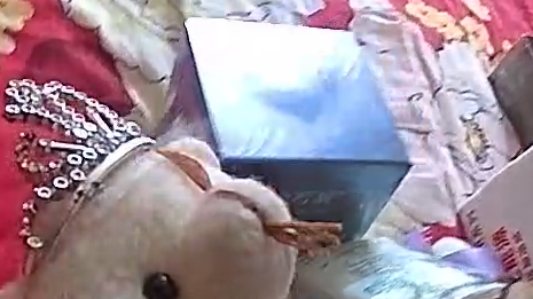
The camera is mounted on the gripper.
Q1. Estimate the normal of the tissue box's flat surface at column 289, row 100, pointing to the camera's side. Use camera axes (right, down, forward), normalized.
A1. (0.29, -0.64, -0.72)

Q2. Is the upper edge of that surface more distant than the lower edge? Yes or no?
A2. Yes.

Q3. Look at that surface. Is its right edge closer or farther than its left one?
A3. Farther.

